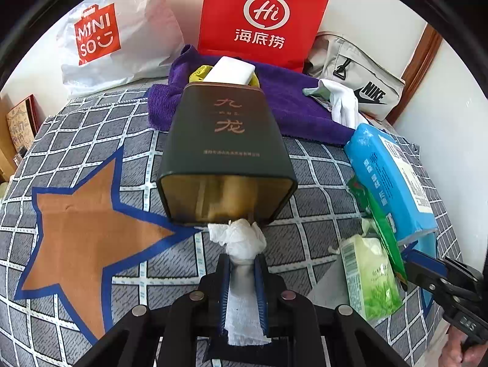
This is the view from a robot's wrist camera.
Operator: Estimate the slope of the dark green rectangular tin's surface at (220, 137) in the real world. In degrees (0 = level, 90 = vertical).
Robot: 2°
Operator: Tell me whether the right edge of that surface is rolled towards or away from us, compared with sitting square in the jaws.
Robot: away
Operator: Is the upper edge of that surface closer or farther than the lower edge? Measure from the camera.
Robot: farther
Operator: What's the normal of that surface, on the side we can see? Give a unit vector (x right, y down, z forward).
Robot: [0.18, -0.59, -0.78]
